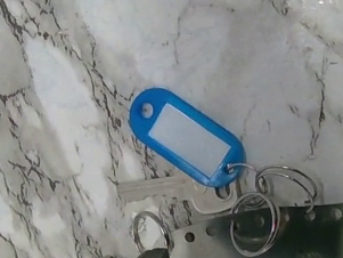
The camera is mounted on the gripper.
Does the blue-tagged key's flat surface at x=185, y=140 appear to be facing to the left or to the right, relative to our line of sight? To the left.
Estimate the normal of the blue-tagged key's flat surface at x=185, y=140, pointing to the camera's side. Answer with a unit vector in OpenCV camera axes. x=-0.38, y=-0.03, z=-0.92
